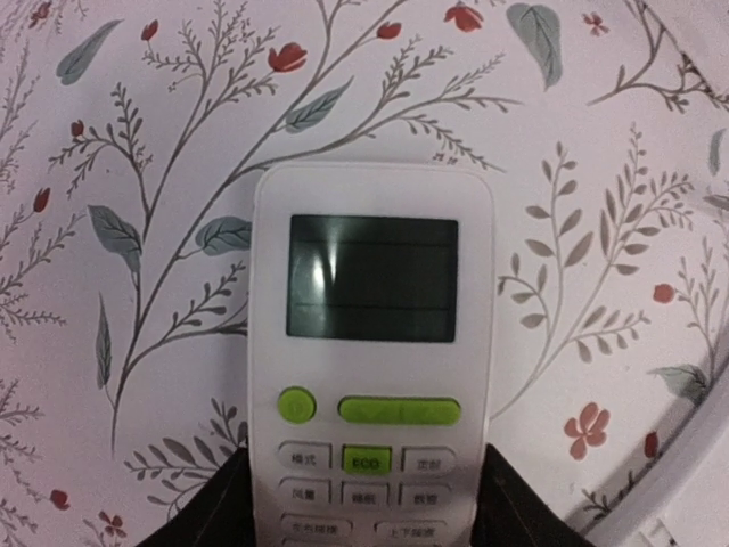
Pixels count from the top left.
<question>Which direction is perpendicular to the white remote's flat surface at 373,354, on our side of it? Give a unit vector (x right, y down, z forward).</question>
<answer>[-0.02, -0.05, -1.00]</answer>
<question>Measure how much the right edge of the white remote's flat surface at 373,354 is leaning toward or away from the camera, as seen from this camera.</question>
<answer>0 deg</answer>
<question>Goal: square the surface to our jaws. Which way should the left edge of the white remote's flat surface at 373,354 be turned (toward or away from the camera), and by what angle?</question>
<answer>turn it toward the camera by 1 deg</answer>
